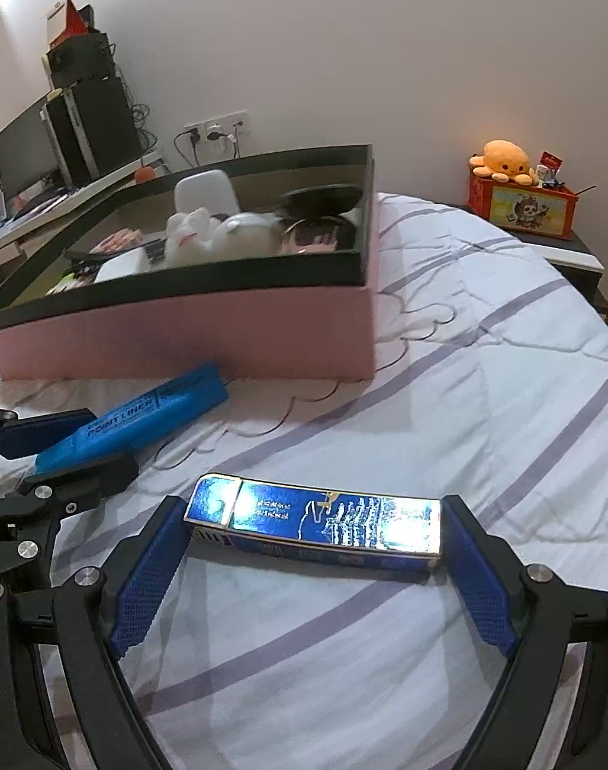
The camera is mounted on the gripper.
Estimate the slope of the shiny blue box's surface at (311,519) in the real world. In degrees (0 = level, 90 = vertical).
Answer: 3 deg.
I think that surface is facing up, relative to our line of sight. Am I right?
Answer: Yes.
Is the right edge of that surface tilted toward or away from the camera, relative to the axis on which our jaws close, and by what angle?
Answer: 6 deg toward the camera.
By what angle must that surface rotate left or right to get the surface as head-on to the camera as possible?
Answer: Turn it 5 deg right.
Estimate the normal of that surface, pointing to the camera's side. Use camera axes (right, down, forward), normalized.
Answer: [-0.10, -0.69, -0.72]
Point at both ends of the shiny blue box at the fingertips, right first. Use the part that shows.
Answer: (441,540) and (187,502)
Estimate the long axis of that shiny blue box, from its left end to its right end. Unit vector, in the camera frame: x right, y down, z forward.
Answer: [0.97, 0.08, -0.22]
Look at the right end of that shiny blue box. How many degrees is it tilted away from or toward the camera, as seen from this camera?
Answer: 9 deg toward the camera.
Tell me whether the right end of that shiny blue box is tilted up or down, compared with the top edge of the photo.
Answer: Down.
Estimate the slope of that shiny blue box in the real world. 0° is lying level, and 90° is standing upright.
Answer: 3 deg.
